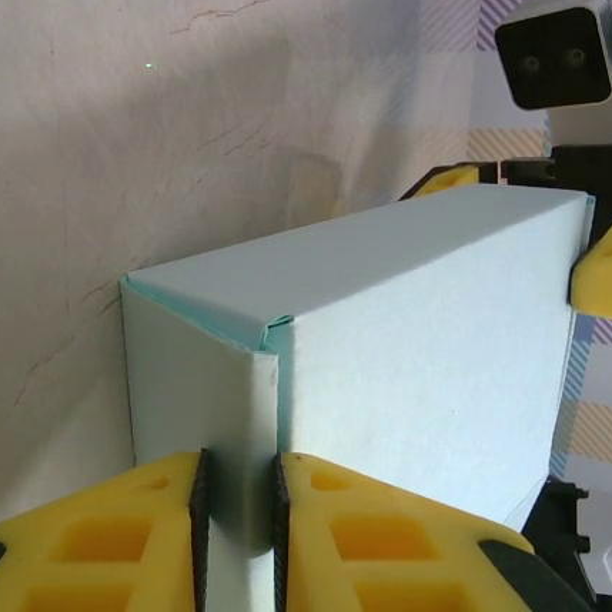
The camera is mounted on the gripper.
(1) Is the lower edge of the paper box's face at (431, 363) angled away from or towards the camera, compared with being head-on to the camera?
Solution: Away from the camera
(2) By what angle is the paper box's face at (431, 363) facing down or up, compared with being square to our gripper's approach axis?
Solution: Up by 10 deg
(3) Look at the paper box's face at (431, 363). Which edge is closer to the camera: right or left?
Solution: The left edge
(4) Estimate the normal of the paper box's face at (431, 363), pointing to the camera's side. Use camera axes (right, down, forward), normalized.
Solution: [0.76, 0.24, -0.61]
